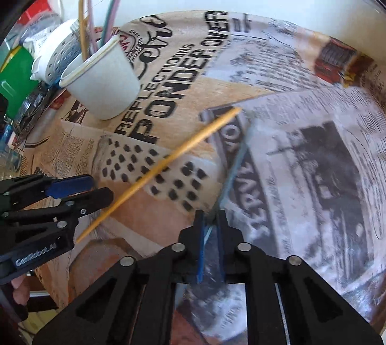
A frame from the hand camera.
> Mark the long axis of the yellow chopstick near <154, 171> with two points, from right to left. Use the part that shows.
<241, 108> and <76, 242>
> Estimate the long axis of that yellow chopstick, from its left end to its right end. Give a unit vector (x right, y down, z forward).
x=0.79, y=-0.61, z=0.02
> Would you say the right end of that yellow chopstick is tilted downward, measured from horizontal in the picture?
No.
